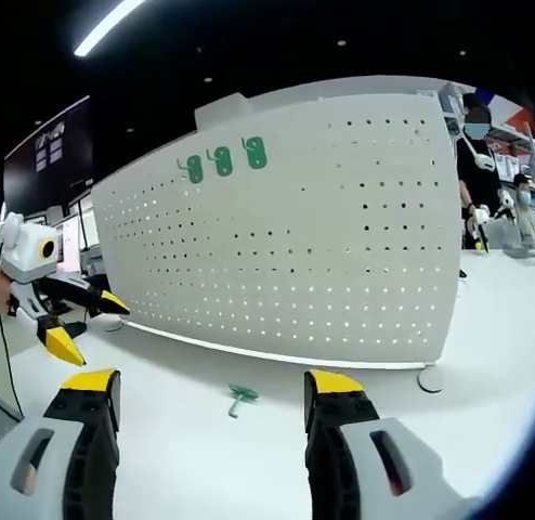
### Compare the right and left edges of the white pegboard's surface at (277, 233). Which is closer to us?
Right.

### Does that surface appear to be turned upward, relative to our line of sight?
No.

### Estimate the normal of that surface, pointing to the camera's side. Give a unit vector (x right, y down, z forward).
[-0.33, 0.25, -0.91]

